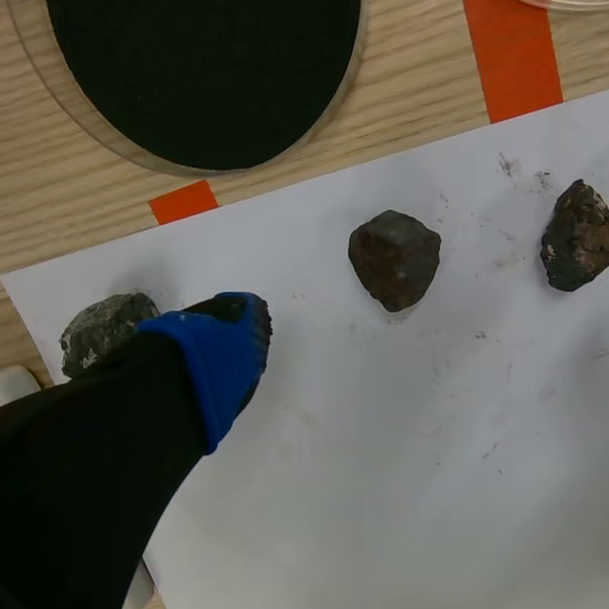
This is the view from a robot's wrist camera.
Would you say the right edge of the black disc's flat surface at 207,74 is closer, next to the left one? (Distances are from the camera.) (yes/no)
Yes
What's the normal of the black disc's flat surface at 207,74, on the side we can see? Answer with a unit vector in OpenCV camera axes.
x=-0.28, y=0.27, z=-0.92
